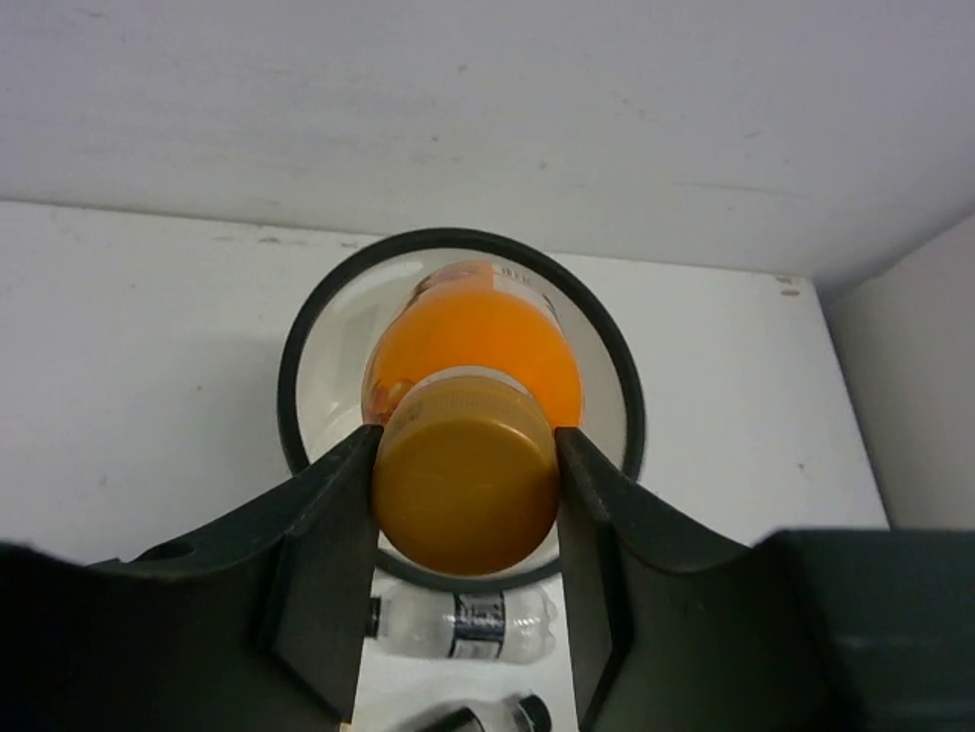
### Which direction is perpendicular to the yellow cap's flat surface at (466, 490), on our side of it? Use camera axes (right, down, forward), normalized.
(0.01, 0.25, -0.97)

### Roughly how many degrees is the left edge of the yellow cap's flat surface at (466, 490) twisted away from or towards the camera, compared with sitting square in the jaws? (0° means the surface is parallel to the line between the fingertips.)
towards by 1°

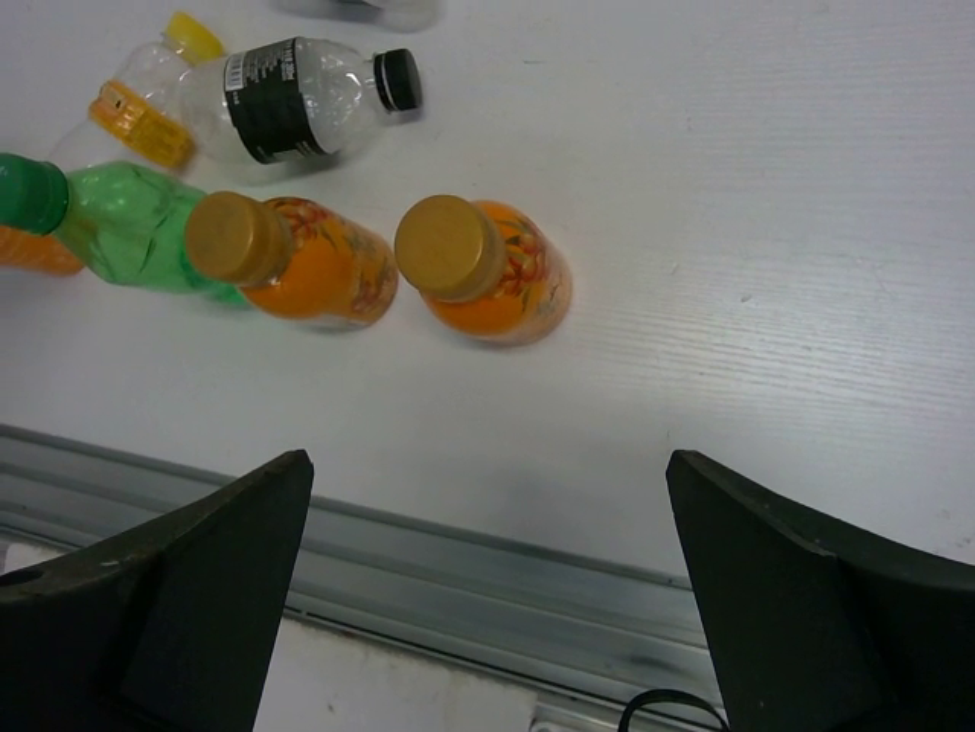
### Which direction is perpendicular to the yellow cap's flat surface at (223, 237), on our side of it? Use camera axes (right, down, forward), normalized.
(-0.23, -0.04, -0.97)

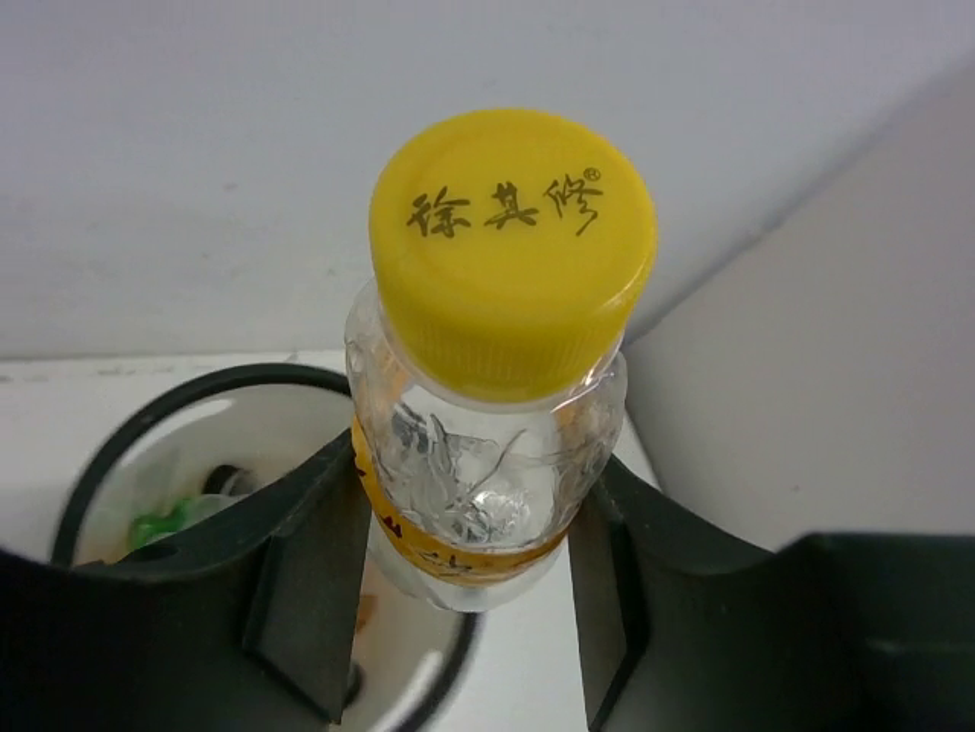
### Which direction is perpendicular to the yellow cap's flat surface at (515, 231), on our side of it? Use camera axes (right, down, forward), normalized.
(0.03, -0.45, -0.89)

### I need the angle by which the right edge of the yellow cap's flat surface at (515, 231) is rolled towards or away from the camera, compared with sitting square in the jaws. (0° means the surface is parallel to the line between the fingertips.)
away by 3°

